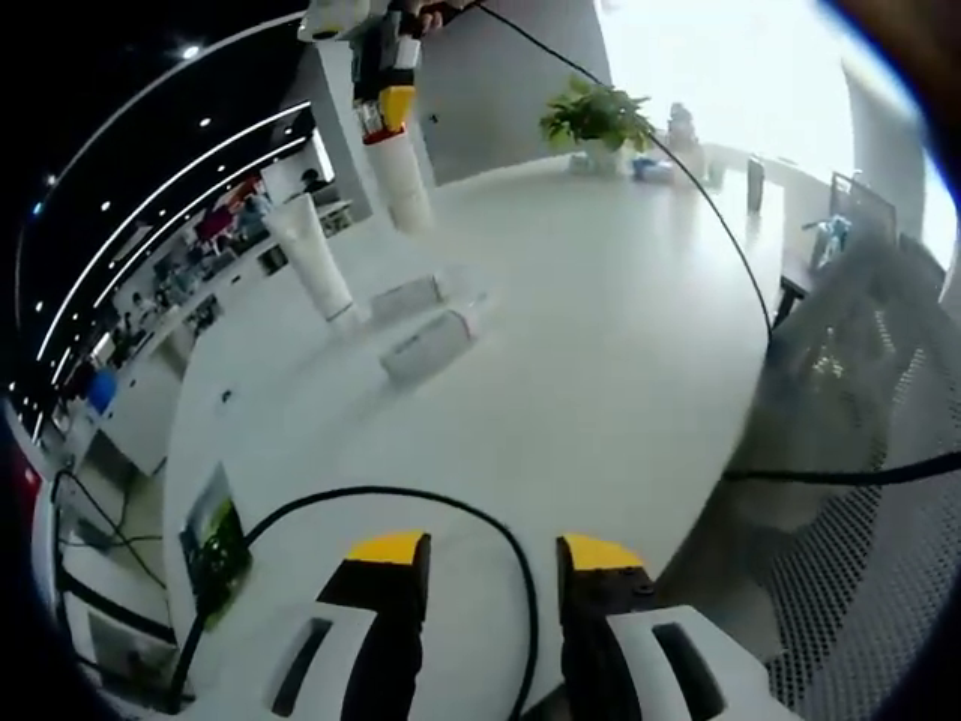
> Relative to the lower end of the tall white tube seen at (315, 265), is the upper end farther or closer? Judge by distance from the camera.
closer
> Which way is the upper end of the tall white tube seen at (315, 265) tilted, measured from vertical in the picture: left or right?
left
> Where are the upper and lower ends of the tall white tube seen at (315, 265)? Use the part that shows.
(285, 200) and (349, 329)
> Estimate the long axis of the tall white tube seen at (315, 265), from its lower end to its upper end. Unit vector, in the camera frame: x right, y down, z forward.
(-0.24, -0.75, -0.62)
